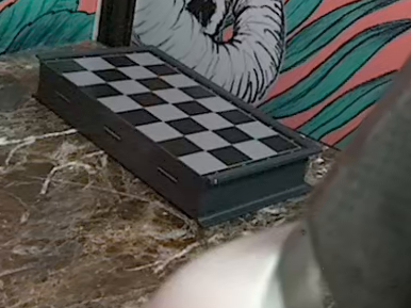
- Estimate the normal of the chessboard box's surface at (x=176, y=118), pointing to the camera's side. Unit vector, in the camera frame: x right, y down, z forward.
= [0.14, -0.89, -0.44]
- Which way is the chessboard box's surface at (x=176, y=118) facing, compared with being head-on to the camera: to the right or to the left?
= right
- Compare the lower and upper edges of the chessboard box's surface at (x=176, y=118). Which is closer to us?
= lower
